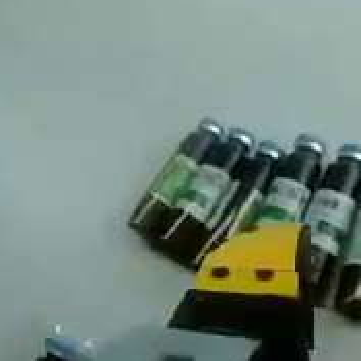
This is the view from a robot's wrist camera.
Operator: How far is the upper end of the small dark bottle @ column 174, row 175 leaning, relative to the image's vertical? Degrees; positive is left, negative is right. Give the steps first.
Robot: Ends: upper column 214, row 120; lower column 137, row 231
Result: -35
